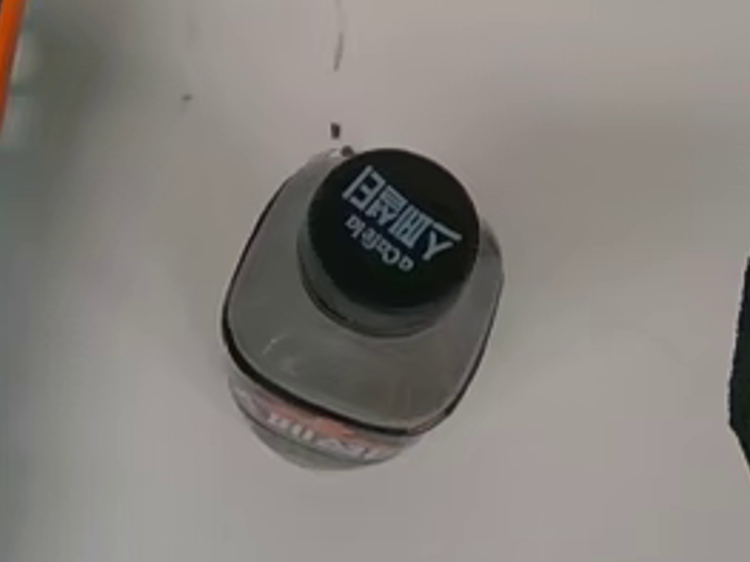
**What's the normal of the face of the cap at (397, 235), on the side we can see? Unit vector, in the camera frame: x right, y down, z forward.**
[0.14, -0.29, -0.95]

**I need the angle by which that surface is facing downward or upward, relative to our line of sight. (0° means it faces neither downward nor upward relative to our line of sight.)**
Upward by 19°.

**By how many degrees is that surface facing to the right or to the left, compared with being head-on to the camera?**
To the right by 10°.

